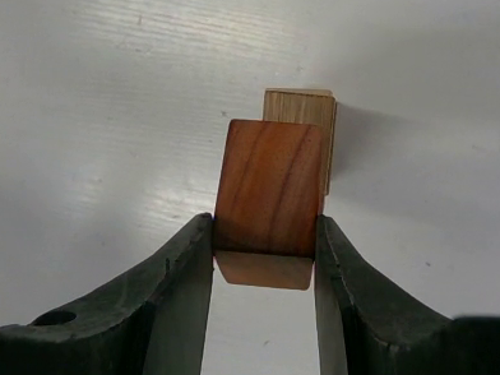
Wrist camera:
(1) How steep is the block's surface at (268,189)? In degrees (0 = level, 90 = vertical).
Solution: 32°
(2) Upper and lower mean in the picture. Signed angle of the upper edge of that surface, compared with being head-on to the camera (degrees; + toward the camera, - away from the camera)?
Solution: -21
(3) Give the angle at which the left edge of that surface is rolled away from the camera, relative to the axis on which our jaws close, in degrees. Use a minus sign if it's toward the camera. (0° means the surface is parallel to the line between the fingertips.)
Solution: 1
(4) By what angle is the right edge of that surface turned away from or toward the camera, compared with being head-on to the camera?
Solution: 3° toward
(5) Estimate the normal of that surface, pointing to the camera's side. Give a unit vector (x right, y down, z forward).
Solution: [-0.09, -0.36, -0.93]
